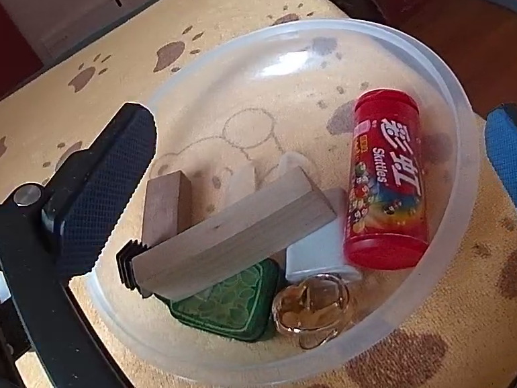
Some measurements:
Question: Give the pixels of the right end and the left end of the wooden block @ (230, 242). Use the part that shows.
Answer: (320, 189) and (139, 288)

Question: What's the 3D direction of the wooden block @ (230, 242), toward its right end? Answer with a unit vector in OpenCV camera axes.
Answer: x=0.82, y=-0.53, z=-0.22

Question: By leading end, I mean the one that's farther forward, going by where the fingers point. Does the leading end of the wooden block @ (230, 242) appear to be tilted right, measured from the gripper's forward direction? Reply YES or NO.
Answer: YES

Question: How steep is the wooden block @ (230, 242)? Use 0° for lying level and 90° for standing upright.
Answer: 3°

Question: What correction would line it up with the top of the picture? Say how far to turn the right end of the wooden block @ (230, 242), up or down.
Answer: Turn it 29° down

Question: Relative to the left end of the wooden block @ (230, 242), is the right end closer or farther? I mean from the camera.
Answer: Closer

